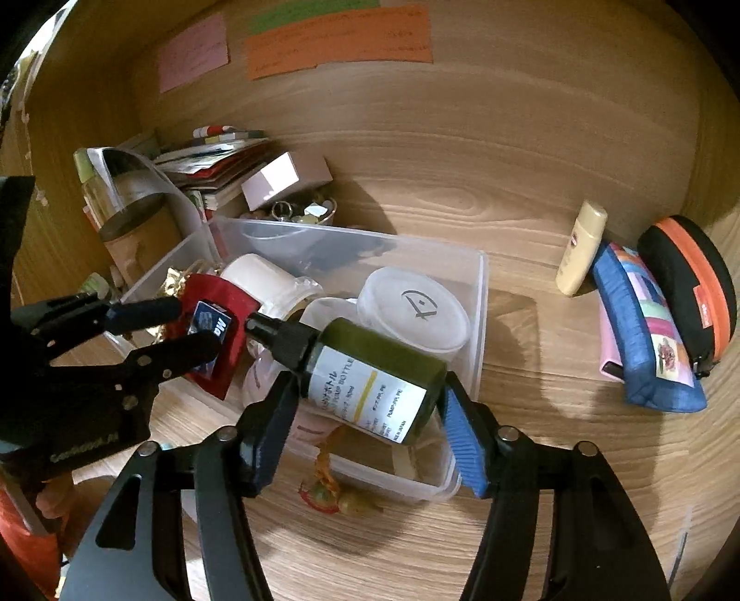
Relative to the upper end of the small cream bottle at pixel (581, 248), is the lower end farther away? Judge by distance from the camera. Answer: yes
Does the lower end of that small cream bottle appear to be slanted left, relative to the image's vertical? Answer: yes
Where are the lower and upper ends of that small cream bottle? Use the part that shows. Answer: (562, 293) and (596, 203)
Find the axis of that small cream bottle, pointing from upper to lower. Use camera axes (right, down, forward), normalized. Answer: (0.06, 0.73, 0.68)
